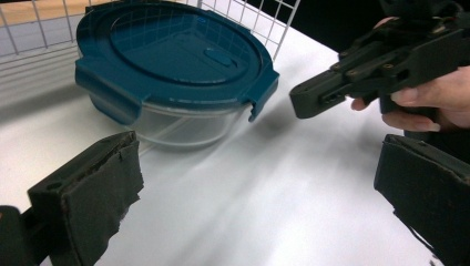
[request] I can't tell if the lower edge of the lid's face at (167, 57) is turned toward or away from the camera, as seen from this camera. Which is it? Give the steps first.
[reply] Normal (right, down, forward): x=0.27, y=-0.65, z=-0.71
Result: toward
